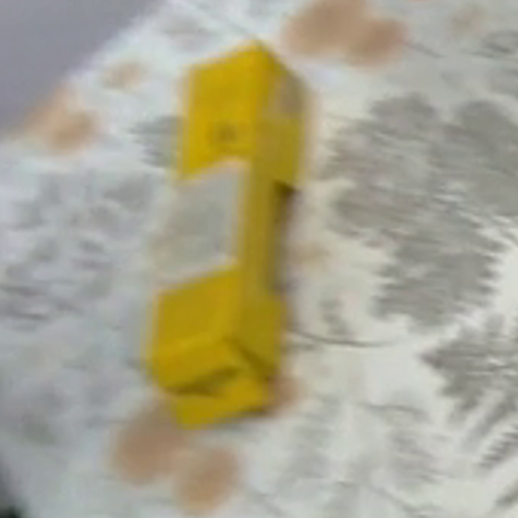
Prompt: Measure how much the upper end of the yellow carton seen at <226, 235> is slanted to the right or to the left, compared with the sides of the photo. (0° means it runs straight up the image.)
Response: to the right by 6°

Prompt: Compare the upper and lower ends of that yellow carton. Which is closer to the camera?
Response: the lower end

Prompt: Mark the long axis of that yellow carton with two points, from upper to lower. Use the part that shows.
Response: <248, 42> and <206, 426>

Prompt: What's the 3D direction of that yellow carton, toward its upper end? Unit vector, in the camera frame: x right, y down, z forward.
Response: (0.08, -0.79, 0.61)

